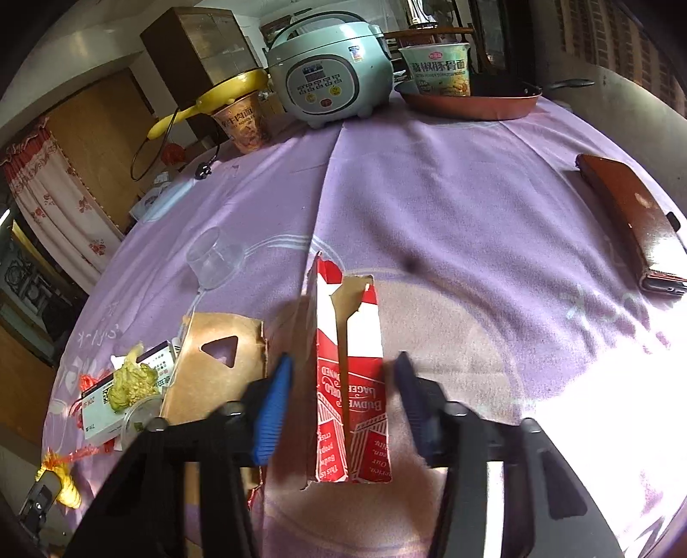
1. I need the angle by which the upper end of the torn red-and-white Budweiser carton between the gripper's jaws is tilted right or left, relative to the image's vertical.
4 degrees left
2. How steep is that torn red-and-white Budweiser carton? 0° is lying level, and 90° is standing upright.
5 degrees
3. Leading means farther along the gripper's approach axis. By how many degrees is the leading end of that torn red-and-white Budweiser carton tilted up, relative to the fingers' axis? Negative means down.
42
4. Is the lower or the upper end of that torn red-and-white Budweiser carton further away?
upper
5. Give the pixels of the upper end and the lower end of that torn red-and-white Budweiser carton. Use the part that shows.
column 341, row 252 and column 356, row 485
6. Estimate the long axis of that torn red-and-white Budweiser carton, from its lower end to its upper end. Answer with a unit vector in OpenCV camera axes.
[-0.05, -0.81, 0.59]
